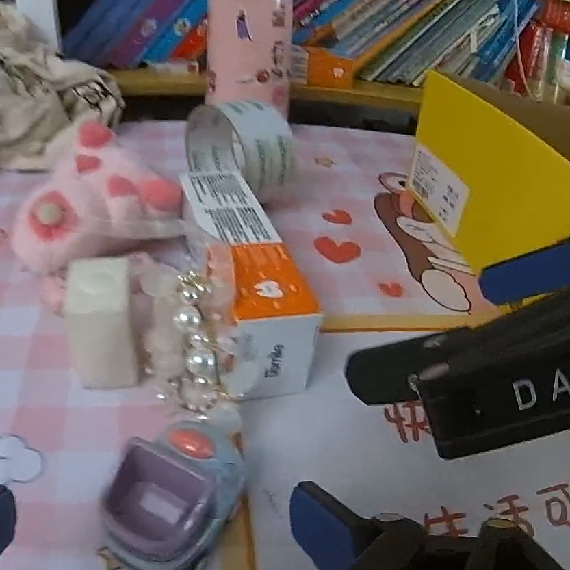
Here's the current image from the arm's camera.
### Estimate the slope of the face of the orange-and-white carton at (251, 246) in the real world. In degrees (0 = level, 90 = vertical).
2°

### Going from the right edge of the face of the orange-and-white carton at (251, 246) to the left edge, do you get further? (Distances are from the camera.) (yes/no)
no

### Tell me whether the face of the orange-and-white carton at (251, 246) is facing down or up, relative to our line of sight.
up

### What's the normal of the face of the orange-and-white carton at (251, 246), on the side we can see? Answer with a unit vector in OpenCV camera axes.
(0.14, -0.81, -0.57)

